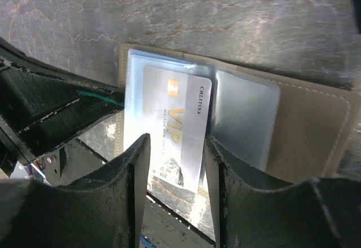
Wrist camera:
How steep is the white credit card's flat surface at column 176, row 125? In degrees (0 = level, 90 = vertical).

8 deg

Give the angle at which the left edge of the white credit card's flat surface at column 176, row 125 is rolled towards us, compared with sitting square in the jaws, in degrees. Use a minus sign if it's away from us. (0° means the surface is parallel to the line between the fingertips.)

-27

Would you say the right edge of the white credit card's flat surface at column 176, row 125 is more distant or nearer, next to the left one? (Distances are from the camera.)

nearer

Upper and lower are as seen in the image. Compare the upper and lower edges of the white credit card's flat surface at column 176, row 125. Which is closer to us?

upper

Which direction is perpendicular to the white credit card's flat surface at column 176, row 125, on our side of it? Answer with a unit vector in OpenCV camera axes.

(-0.44, 0.31, -0.84)

